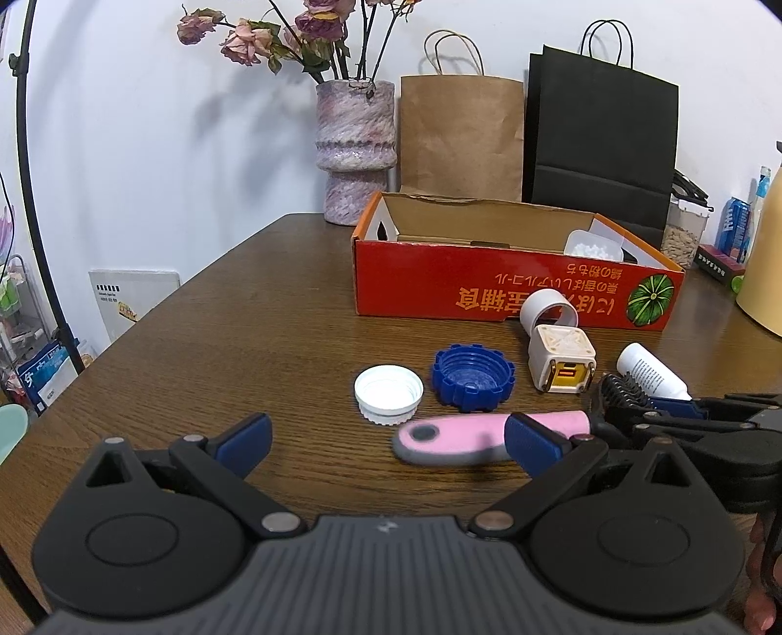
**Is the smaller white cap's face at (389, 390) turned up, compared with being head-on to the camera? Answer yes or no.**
Yes.

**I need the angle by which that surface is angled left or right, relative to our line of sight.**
2° right.

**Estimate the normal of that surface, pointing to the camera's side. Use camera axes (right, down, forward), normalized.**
[0.02, -0.86, -0.51]

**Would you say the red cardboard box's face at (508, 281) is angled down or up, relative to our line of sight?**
Down.

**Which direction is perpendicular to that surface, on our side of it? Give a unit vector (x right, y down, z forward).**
[-0.05, 0.54, -0.84]

